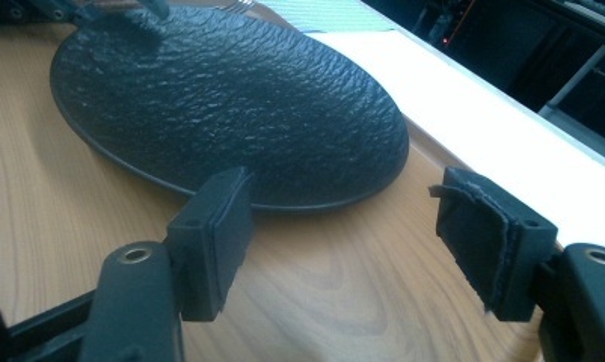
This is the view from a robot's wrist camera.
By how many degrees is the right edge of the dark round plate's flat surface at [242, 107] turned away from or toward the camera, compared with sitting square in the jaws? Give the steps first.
Normal (right, down, forward): [0.27, -0.65, -0.71]
Line between the fingertips: [1.00, 0.01, -0.04]
Result: 17° away from the camera

